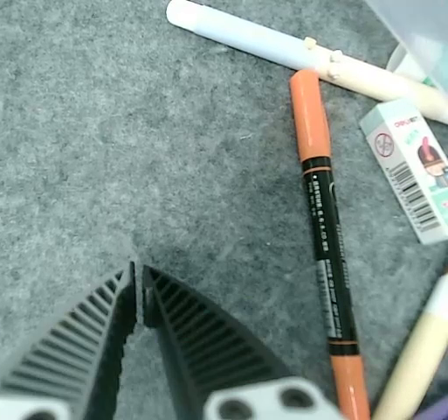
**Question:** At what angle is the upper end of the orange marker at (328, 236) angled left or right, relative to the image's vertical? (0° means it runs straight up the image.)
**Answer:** Left by 8 degrees.

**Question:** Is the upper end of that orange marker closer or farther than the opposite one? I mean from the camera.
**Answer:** Farther.

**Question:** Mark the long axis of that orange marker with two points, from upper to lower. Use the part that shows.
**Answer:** (305, 69) and (353, 419)

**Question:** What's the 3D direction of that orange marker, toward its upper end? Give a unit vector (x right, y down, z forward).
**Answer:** [-0.08, -0.97, 0.22]

